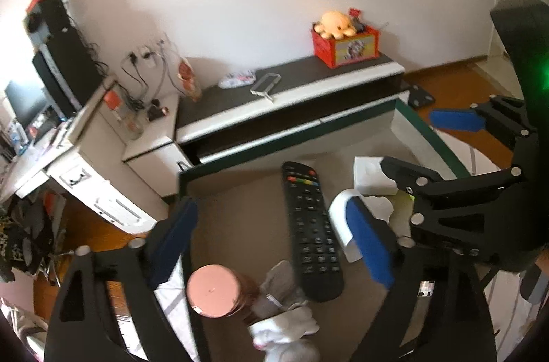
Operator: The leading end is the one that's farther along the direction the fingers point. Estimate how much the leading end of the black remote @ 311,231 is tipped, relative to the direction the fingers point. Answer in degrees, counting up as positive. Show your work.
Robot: Ends: upper 295,159; lower 324,301
Axis, lower to upper (right, down, forward): x=-0.10, y=-0.82, z=0.57
Fingers: x=-0.03, y=-0.44, z=0.90
Result: 29
